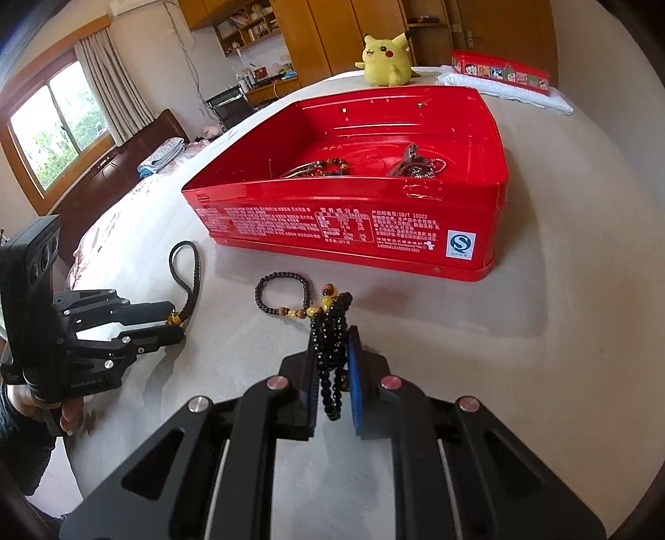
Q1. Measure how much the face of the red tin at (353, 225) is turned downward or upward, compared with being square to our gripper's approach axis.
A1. 40 deg downward

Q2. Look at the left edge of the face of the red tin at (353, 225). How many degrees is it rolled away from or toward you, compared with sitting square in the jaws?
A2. 22 deg away from me

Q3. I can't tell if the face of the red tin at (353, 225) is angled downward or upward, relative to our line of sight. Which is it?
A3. downward

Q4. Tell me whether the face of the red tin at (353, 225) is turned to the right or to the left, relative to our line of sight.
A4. to the left

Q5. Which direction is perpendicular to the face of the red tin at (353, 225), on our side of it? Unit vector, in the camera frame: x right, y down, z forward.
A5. [-0.38, 0.75, -0.54]

